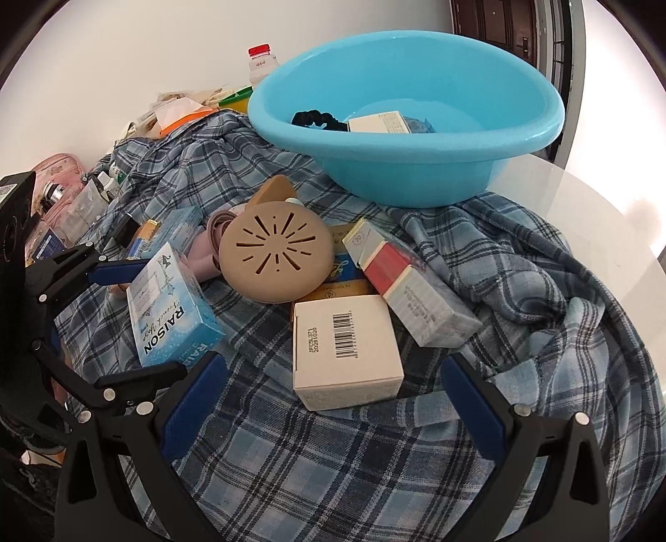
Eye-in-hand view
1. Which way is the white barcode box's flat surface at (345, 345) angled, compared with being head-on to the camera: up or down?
Up
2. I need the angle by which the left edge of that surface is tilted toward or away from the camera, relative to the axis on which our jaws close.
6 deg away from the camera
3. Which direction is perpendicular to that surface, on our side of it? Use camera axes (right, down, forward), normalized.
[-0.10, -0.70, -0.70]
